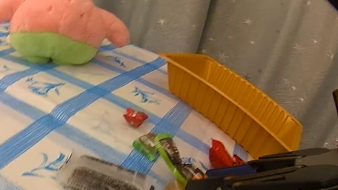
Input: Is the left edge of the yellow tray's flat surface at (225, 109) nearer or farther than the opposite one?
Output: farther
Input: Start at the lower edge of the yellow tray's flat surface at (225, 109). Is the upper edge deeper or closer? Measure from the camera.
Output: closer
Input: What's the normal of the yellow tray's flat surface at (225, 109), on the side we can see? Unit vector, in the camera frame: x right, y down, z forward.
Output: x=-0.63, y=0.44, z=-0.64
